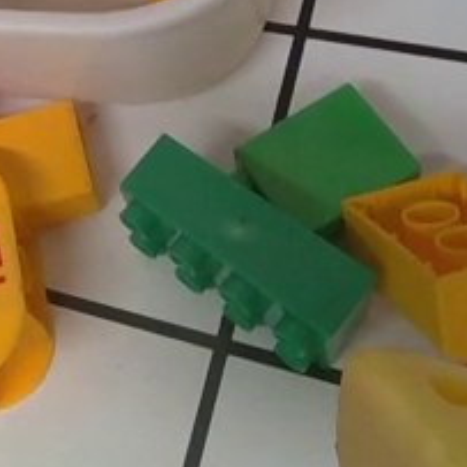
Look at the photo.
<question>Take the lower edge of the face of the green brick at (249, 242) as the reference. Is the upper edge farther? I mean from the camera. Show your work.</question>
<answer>Normal (right, down, forward): x=-0.06, y=-0.34, z=-0.94
Result: yep</answer>
